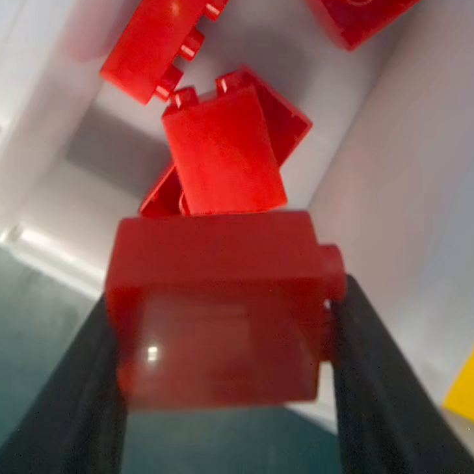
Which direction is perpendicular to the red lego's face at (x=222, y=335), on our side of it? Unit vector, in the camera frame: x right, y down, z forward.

x=0.06, y=0.55, z=-0.83

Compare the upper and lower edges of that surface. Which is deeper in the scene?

The lower edge.

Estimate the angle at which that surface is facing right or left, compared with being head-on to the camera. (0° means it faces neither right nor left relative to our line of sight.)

2 deg right.

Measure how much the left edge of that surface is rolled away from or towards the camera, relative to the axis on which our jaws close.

0 deg.

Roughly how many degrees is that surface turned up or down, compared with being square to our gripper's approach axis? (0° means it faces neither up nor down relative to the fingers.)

14 deg up.

